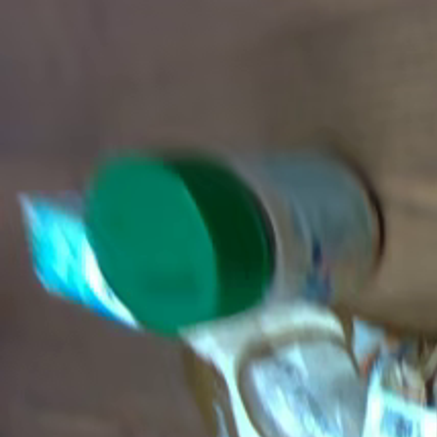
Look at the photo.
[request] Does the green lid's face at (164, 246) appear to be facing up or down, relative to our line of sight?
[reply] down
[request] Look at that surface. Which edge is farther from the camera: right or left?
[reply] left
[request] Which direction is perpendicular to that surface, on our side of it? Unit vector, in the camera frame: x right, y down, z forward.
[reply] [-0.74, 0.15, -0.65]
